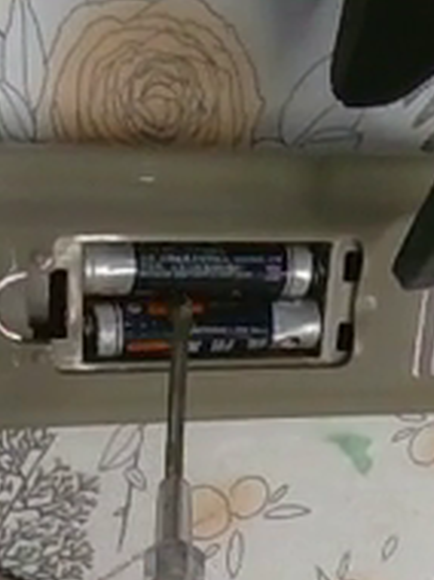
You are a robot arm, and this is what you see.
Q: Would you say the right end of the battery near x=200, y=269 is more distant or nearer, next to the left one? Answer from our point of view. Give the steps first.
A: Ends: right x=319, y=274; left x=80, y=264
Axis, left to right (right, down, forward): [0.96, 0.03, 0.26]
Result: More distant.
